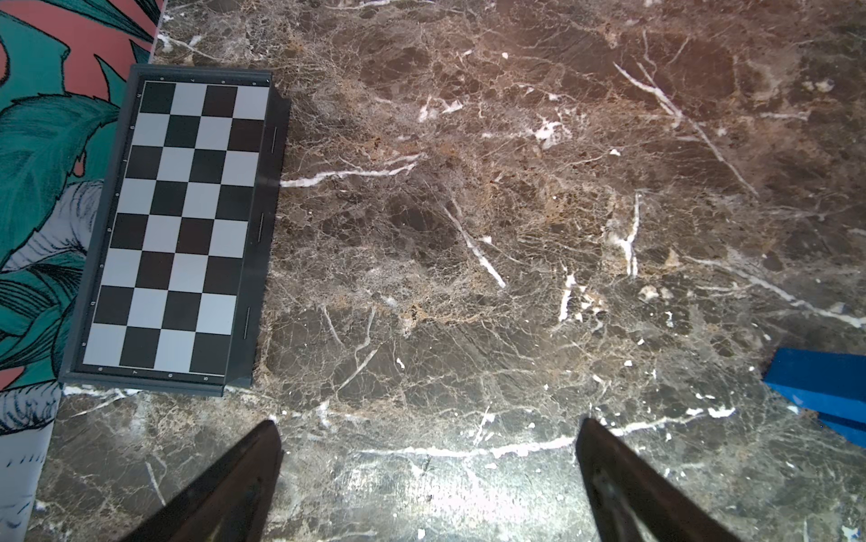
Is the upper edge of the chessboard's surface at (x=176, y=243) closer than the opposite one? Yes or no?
No
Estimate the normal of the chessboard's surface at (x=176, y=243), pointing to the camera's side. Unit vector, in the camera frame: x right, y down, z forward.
x=0.00, y=-0.14, z=-0.99
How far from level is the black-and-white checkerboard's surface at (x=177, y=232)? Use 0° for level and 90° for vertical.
0°
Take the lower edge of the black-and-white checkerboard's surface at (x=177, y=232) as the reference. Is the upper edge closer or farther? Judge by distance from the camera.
Farther
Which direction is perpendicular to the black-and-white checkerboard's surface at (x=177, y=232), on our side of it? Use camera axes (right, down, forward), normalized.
x=0.00, y=-0.14, z=-0.99
